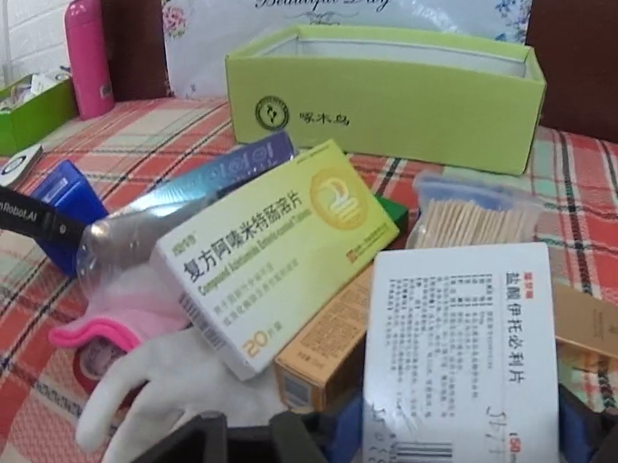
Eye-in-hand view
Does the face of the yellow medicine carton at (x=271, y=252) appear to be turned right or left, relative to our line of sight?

Right

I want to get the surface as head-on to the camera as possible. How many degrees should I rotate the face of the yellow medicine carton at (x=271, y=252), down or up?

Turn it 25° down

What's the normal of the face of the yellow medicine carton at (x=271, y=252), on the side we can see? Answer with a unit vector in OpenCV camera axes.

(0.49, -0.41, -0.77)

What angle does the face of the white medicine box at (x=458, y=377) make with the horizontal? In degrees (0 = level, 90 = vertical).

30°

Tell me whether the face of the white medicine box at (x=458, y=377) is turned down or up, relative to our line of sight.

Up

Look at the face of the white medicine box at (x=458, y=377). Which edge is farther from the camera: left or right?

The left edge

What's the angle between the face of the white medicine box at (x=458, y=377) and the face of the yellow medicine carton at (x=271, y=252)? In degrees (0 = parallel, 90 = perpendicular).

58°

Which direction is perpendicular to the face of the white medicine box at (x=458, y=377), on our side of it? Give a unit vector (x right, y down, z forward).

(-0.48, -0.46, -0.74)

